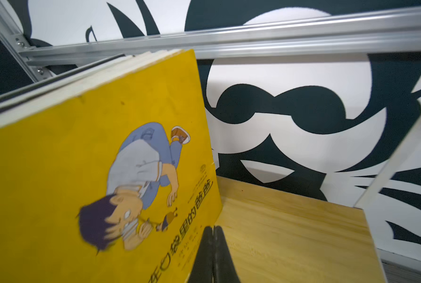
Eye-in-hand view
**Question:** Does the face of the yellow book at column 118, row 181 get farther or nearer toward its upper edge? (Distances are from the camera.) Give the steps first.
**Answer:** Normal (right, down, forward): [0.81, 0.19, -0.56]
Result: nearer

